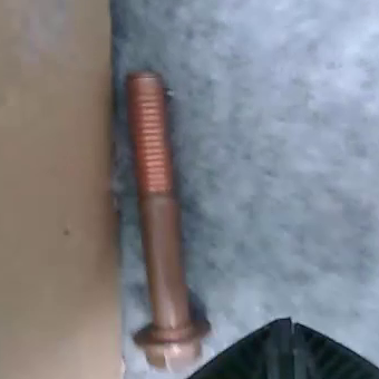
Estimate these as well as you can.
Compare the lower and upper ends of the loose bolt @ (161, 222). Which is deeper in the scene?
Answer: lower
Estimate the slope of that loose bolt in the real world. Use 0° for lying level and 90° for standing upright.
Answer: 5 degrees
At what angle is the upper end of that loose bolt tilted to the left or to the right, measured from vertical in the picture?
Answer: 8 degrees left
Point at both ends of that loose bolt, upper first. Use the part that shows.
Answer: (139, 72) and (180, 365)
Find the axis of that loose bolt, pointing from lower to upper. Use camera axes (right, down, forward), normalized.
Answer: x=-0.10, y=-0.99, z=-0.13
